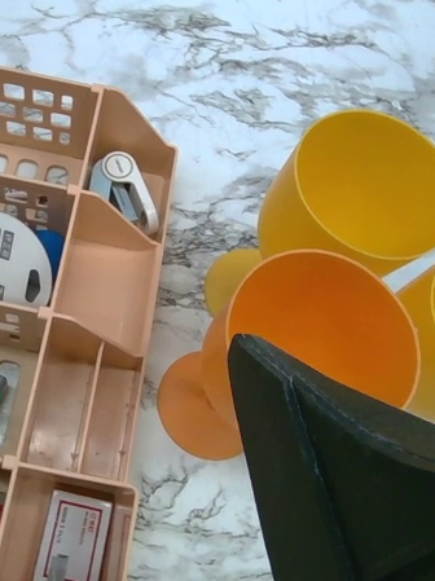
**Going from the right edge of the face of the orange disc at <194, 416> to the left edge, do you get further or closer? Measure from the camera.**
Closer.

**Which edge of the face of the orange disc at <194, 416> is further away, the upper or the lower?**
The upper edge.

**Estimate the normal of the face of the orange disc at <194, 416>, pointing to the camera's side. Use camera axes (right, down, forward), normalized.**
[0.29, -0.34, -0.89]

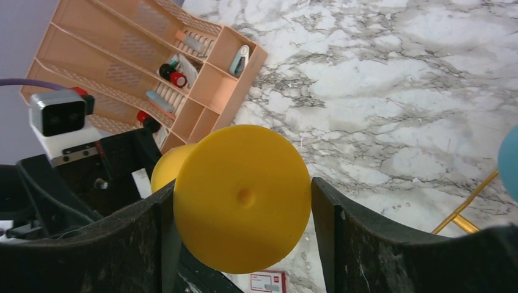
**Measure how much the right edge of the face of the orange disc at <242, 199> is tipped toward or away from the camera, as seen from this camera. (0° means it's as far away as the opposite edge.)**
Away from the camera by 10 degrees.

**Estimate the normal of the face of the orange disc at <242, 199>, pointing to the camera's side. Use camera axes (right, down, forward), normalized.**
[0.24, -0.08, -0.97]

